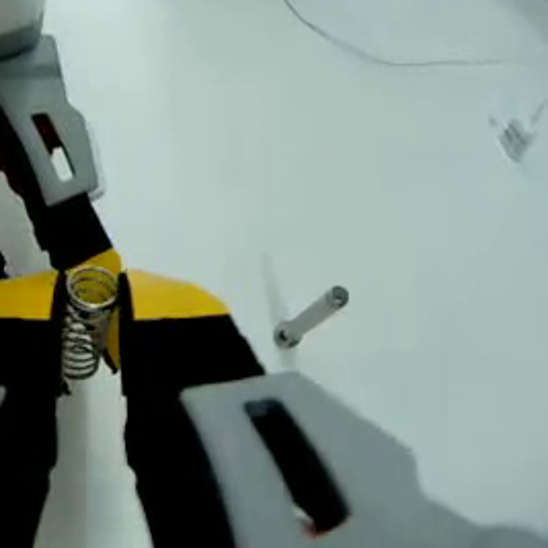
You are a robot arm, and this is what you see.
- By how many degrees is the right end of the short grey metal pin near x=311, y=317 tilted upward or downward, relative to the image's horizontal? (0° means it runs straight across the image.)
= 36 degrees up
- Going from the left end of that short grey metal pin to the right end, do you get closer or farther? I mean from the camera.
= closer
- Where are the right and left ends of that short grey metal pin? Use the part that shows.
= x=346, y=290 and x=276, y=341
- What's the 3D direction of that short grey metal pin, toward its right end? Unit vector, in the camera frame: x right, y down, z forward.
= [0.40, -0.42, -0.81]
